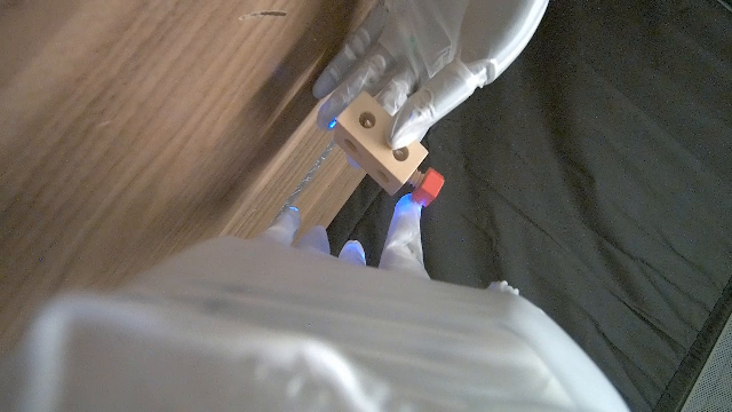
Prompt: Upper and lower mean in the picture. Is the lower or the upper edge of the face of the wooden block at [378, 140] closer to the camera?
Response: The lower edge

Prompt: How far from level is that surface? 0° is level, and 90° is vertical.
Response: 82°

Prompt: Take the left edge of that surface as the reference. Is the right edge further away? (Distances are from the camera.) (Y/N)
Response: Y

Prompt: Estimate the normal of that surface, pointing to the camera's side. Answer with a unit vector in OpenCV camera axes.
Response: [0.14, -0.22, -0.97]

